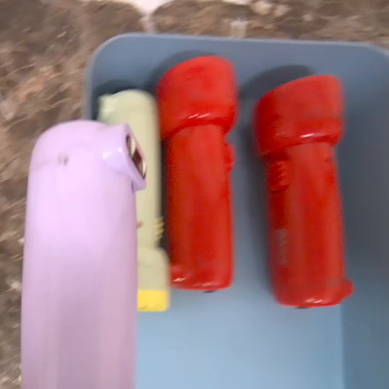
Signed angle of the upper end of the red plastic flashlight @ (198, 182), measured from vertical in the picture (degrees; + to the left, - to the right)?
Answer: 1
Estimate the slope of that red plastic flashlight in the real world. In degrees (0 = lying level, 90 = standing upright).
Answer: 2 degrees
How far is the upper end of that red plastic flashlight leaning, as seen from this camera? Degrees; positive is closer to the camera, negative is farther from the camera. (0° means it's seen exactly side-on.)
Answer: -16
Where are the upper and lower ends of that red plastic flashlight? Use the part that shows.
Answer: (196, 57) and (201, 290)
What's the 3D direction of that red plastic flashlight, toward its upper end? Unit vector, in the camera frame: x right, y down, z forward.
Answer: (-0.06, -0.97, 0.23)
